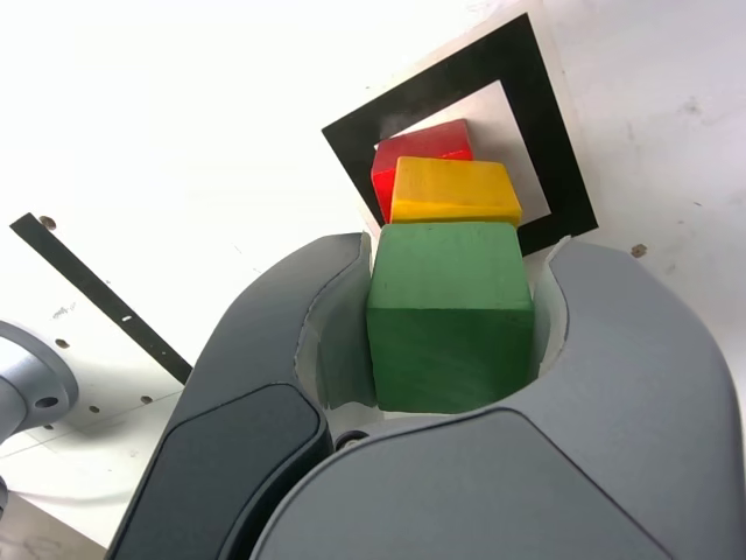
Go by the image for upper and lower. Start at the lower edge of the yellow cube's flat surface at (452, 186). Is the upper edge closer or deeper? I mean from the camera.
deeper

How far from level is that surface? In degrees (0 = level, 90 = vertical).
87 degrees

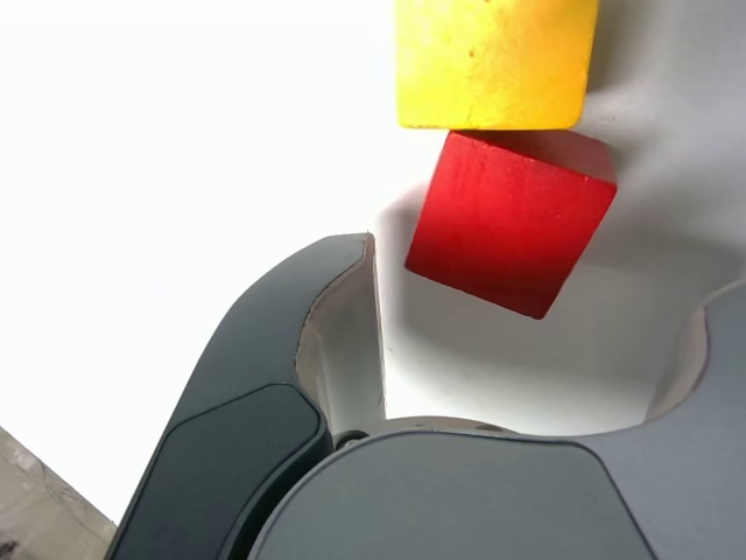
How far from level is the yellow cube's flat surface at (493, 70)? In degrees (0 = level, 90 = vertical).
2 degrees

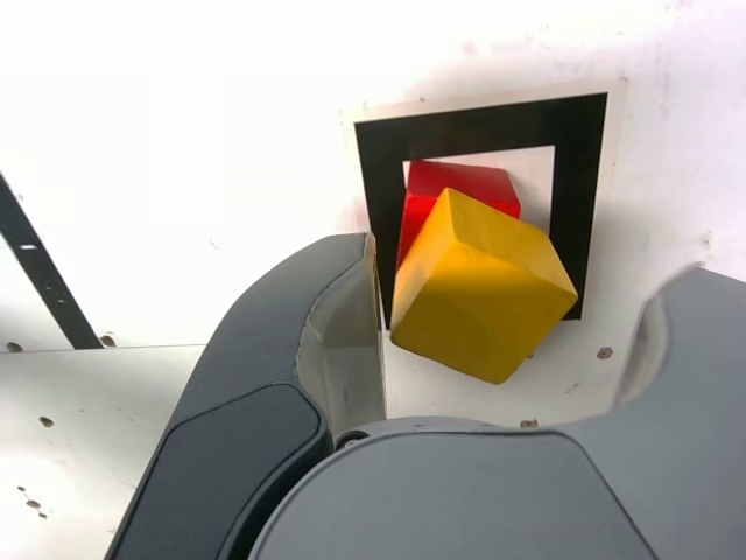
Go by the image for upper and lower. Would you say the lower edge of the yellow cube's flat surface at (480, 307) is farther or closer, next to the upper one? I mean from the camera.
farther

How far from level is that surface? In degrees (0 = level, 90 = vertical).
1 degree

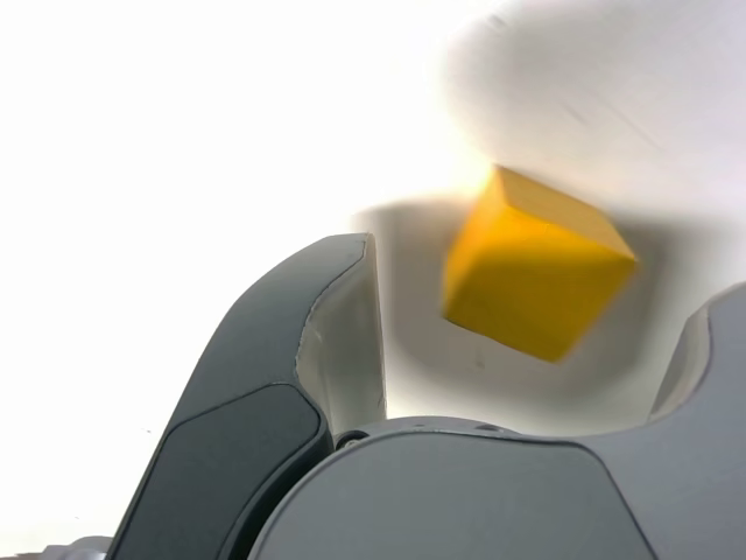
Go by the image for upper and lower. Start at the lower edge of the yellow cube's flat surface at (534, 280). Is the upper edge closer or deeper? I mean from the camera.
closer

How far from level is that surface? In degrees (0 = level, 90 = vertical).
1 degree

